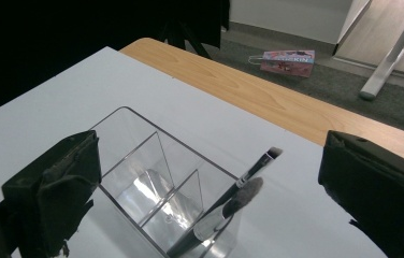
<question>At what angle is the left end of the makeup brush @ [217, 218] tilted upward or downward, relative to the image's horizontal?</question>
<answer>downward by 39°</answer>
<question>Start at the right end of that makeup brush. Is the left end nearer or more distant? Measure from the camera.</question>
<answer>more distant</answer>
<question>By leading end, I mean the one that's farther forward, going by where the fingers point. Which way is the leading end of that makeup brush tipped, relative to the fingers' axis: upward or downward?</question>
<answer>downward</answer>
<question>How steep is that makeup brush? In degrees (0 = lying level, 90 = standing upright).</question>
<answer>63°</answer>
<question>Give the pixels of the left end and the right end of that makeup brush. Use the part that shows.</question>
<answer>[169, 257] and [263, 180]</answer>
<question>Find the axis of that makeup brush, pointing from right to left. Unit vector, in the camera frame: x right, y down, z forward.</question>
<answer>x=-0.39, y=0.63, z=0.67</answer>
